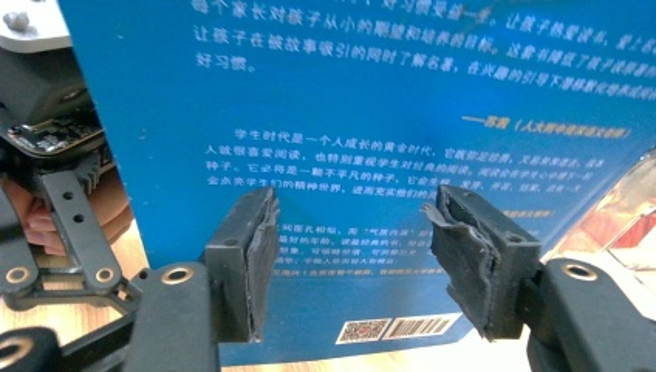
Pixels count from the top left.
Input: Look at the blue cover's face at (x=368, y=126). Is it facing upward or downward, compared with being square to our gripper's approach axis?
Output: down
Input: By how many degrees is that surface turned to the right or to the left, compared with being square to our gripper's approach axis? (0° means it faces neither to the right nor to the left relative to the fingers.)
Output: 6° right
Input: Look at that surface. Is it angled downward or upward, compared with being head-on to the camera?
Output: down
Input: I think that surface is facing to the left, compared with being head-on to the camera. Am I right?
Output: no
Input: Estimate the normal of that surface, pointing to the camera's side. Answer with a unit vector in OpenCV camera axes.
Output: (0.11, 0.66, -0.75)
